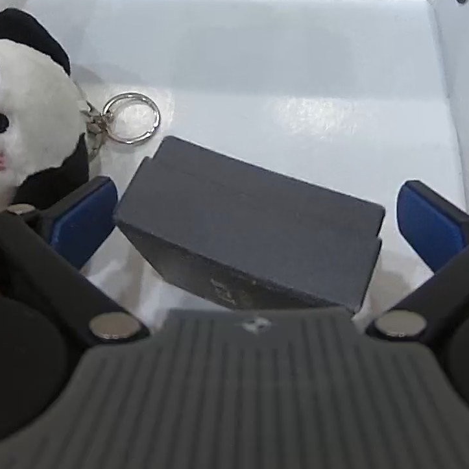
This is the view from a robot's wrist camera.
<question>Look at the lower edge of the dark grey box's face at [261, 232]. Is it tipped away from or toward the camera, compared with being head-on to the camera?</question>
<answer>Toward.</answer>
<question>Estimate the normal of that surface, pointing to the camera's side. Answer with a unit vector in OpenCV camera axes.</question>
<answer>[-0.12, -0.32, -0.94]</answer>
